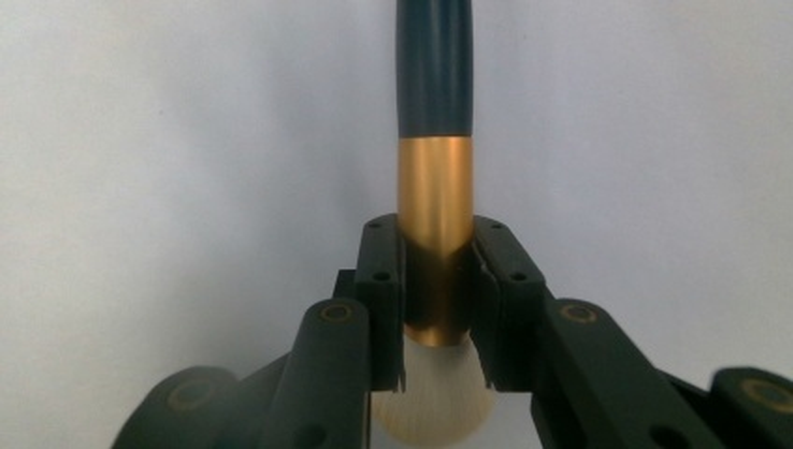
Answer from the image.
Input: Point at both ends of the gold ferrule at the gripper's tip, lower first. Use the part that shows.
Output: <438, 345> and <434, 138>
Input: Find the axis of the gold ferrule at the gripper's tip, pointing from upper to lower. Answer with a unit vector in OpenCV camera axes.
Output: (0.05, 0.94, 0.34)
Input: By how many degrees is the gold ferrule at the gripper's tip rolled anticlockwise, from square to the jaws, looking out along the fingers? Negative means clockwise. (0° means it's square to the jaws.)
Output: 3
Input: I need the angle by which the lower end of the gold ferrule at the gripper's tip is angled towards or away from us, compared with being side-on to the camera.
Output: 24 degrees away.
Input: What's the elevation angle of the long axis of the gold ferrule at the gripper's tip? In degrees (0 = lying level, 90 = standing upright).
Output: 9 degrees.
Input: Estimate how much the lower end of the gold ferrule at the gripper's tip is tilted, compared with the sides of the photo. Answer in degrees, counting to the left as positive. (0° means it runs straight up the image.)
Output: -1
